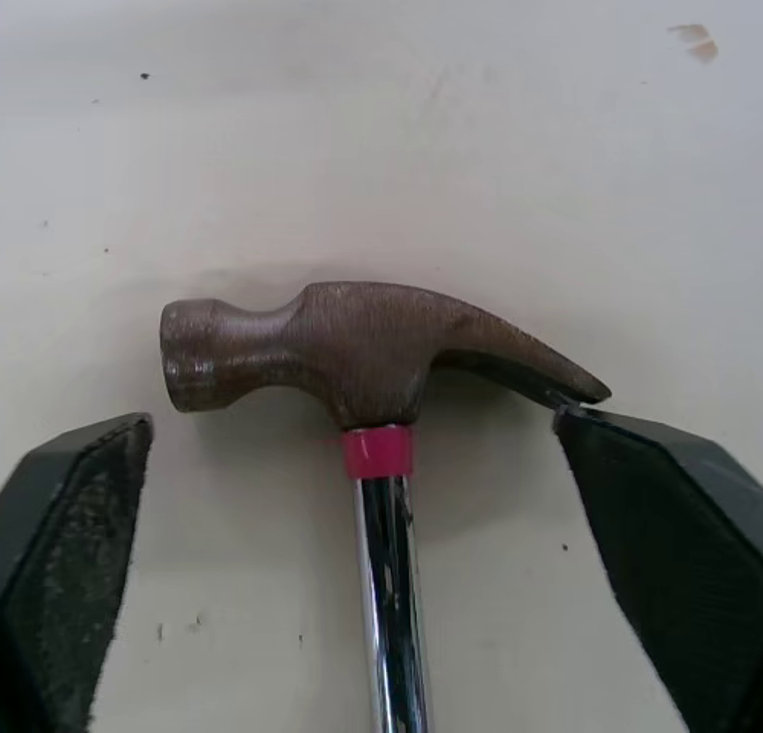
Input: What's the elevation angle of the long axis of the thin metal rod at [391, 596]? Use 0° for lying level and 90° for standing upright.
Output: 5 deg
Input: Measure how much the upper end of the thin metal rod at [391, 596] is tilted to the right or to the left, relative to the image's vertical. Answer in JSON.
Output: {"direction": "left", "degrees": 4}
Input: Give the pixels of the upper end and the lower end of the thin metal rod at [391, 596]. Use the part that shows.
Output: [382, 477] and [401, 732]
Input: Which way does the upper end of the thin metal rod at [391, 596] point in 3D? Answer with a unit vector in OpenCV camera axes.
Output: [-0.07, -0.99, 0.13]
